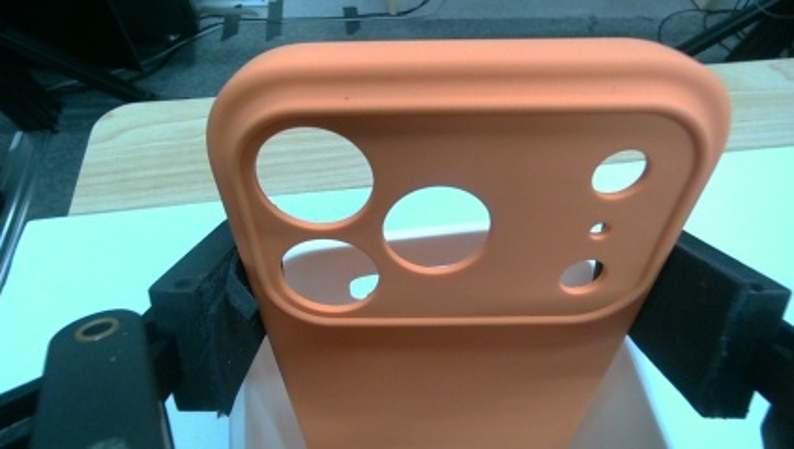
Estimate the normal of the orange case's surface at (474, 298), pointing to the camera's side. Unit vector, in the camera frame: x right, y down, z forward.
x=0.00, y=0.55, z=-0.83

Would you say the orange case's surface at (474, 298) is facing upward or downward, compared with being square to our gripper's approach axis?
Down

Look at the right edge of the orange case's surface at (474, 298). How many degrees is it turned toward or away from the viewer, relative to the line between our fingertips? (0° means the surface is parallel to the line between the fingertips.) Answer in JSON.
{"direction": "none", "degrees": 0}

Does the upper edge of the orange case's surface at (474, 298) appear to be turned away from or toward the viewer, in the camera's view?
Toward

